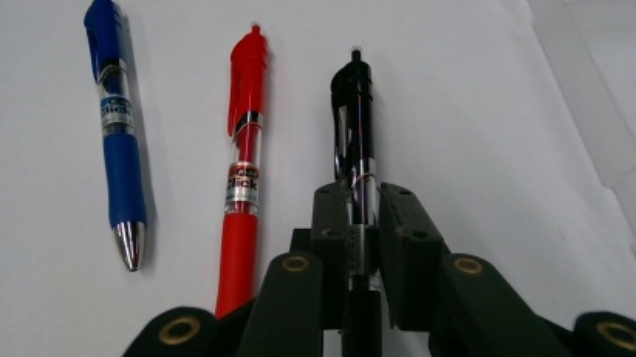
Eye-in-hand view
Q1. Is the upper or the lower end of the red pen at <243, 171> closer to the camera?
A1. The lower end

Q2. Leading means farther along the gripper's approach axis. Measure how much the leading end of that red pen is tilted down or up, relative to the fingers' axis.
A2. 48 deg up

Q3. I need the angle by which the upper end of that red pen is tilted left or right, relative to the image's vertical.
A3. 3 deg right

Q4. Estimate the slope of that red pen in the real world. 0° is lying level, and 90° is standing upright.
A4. 0 deg

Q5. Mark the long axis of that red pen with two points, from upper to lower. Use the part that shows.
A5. <250, 24> and <237, 315>

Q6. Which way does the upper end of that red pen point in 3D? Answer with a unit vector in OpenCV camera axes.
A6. [-0.05, -0.90, 0.43]

